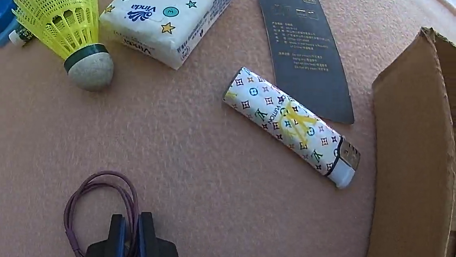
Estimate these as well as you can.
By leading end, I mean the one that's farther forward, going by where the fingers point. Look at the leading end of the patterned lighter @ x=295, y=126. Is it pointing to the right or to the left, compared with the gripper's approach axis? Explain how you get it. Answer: Ends: left x=231, y=81; right x=354, y=176
Axis, right to left (right, down, forward): [-0.83, -0.55, 0.09]
Fingers: [-0.37, -0.15, 0.92]
Result: To the left.
